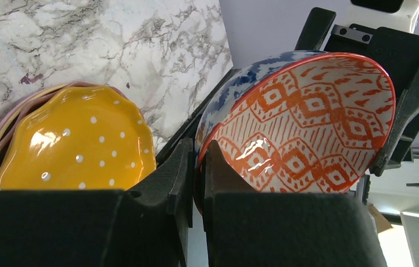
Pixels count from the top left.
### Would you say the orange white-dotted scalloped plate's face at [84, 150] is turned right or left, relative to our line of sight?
Right.

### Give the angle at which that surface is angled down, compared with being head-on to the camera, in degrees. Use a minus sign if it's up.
3

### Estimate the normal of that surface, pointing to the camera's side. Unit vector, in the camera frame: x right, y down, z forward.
(0.90, 0.00, -0.43)

